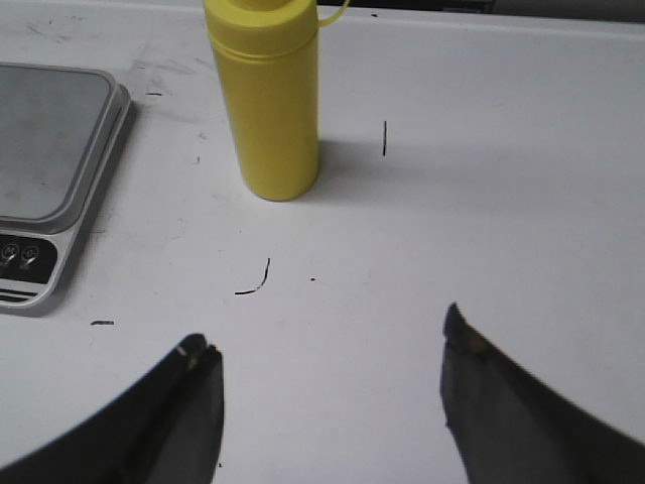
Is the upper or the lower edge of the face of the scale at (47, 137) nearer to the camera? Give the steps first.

Normal (right, down, forward): (0.03, -0.45, -0.89)
Result: lower

